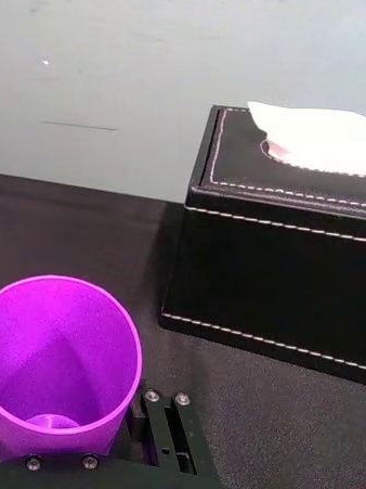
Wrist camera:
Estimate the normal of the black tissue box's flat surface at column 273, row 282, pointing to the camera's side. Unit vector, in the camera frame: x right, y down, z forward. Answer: x=-0.14, y=0.57, z=-0.81
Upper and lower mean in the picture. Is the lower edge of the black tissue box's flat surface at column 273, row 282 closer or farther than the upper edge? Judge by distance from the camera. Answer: farther
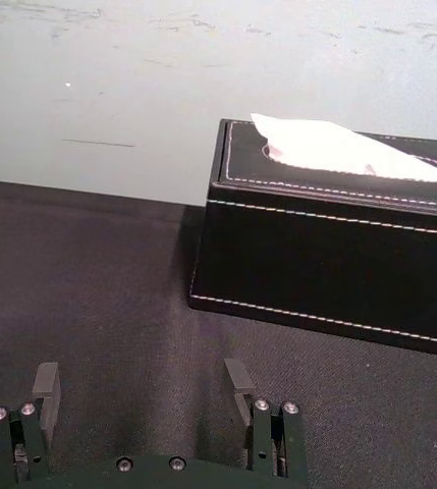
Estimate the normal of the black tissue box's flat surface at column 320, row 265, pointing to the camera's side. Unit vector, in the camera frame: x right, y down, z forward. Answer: x=-0.05, y=0.55, z=-0.83
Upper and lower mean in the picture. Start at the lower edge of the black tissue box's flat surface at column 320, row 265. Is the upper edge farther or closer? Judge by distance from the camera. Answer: closer
